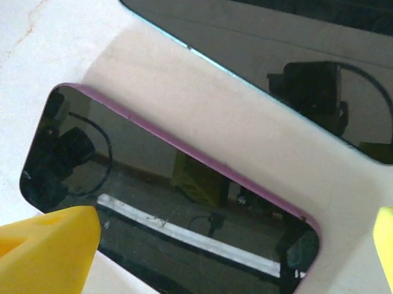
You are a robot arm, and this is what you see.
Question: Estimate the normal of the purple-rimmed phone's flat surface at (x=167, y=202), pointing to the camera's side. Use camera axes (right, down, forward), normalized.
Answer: (-0.35, 0.22, -0.91)

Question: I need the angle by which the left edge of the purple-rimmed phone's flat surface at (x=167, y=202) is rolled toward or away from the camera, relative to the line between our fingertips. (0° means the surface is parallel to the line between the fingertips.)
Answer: Away by 13°.

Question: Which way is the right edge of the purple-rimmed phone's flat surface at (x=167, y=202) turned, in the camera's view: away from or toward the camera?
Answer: Toward.

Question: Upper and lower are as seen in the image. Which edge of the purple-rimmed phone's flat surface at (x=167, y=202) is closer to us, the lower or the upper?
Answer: Upper.

